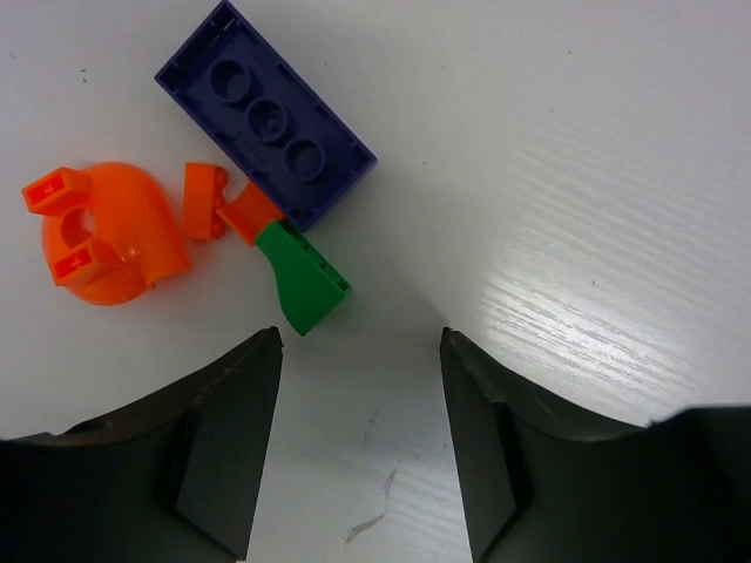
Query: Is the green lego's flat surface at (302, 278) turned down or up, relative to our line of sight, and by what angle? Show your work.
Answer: Normal (right, down, forward): (-0.09, 0.14, -0.99)
Result: 8° down.
